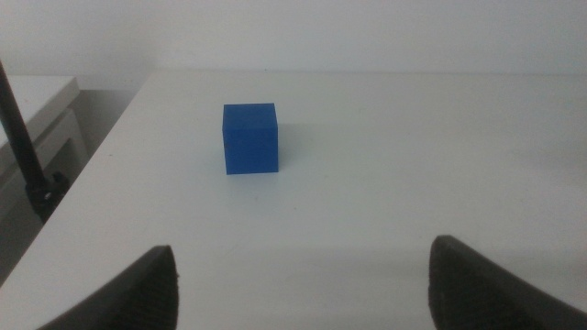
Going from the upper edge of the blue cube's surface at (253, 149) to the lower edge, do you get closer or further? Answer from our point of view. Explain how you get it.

Normal (right, down, forward): x=0.11, y=0.64, z=-0.76
Result: further

